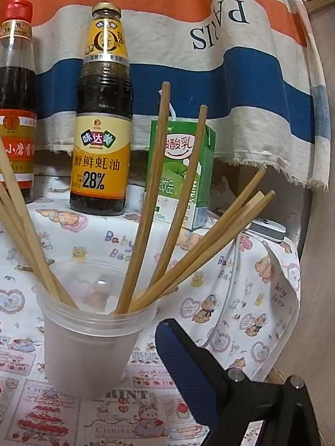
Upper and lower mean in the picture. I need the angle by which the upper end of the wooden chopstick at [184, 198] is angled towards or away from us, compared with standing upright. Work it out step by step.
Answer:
Ends: upper [204, 105]; lower [152, 289]
Axis, lower to upper (right, down, forward): [0.31, -0.92, -0.25]
Up: [0.17, -0.97, -0.15]
Result: 6 degrees towards.
